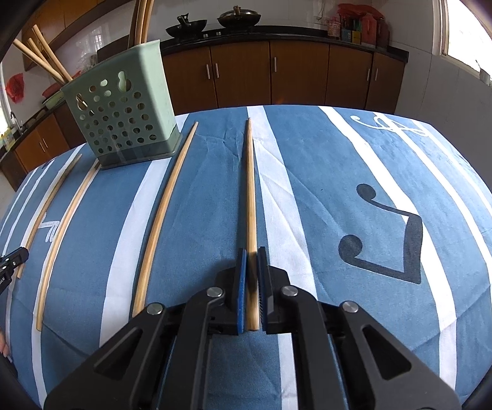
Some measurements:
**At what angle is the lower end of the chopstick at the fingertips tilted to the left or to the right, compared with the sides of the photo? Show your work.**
Ends: lower x=253, y=330; upper x=249, y=118
Result: 1 degree right

